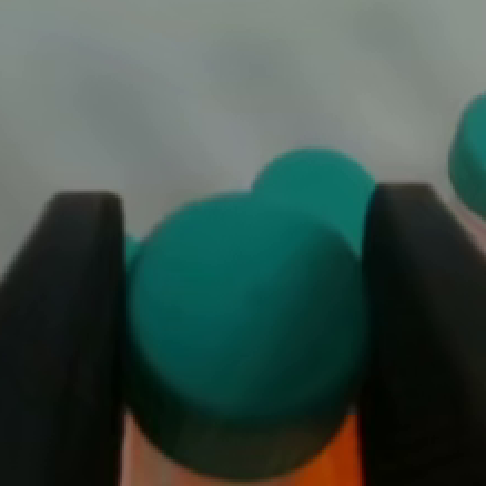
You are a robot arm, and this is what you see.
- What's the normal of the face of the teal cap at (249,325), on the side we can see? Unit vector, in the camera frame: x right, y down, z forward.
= (0.13, -0.53, -0.84)
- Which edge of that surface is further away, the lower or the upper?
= the upper edge
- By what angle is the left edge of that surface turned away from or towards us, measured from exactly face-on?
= 9 degrees towards us
